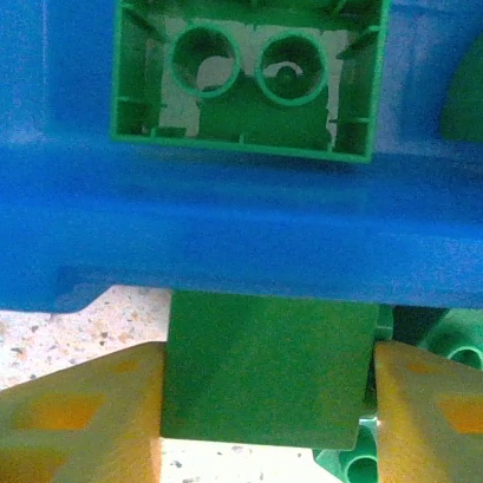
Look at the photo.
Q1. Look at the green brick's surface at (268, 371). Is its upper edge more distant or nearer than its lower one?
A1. nearer

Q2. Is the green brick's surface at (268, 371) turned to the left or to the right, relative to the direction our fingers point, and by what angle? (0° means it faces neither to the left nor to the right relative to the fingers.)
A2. 2° right

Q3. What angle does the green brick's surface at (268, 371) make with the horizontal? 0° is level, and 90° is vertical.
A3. 3°

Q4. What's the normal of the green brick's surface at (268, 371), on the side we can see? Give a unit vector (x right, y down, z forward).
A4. x=-0.04, y=0.23, z=-0.97

